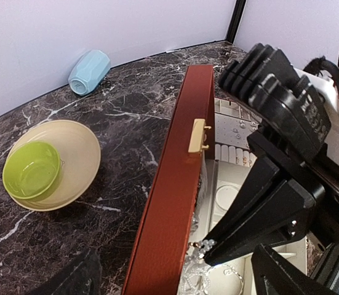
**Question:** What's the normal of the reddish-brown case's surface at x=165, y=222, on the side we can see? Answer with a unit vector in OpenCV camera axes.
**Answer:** (-0.13, -0.63, -0.77)

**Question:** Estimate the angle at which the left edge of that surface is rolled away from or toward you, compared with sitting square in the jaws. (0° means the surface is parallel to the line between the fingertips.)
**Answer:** 5 degrees away.

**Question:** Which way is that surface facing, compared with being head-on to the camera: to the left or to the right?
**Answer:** Left.

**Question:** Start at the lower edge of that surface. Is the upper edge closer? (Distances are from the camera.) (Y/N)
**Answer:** N

